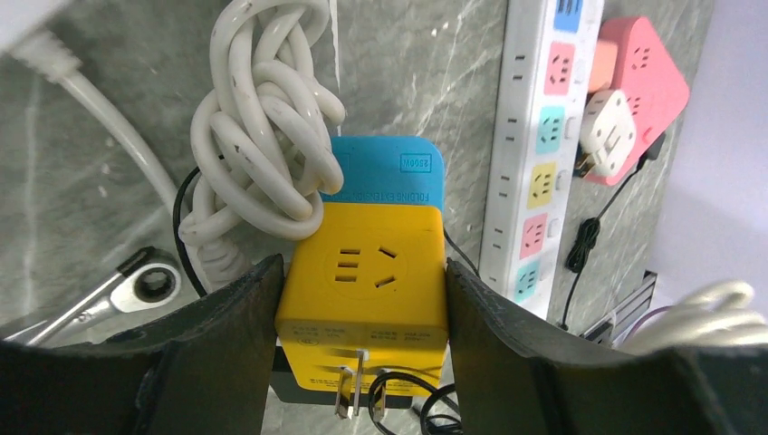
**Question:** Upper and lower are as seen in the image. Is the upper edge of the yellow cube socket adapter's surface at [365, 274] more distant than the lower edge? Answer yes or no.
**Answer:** yes

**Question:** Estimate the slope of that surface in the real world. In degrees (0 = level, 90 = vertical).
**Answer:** 69 deg

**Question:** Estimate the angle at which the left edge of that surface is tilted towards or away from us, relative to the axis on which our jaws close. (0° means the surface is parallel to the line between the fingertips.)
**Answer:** away from us by 1 deg

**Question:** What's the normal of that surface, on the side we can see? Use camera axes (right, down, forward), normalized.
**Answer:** x=-0.01, y=-0.69, z=-0.73

